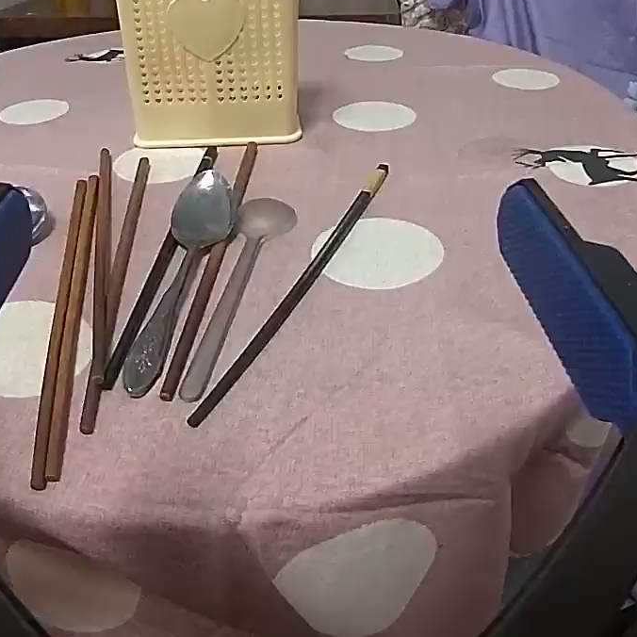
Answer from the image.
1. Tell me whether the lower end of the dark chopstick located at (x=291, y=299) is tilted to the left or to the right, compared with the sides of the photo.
Left
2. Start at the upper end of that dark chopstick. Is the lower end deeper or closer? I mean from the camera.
Closer
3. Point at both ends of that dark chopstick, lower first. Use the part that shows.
(x=189, y=425) and (x=386, y=165)
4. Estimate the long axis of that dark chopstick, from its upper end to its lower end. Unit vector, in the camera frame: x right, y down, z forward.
[-0.39, 0.62, -0.68]
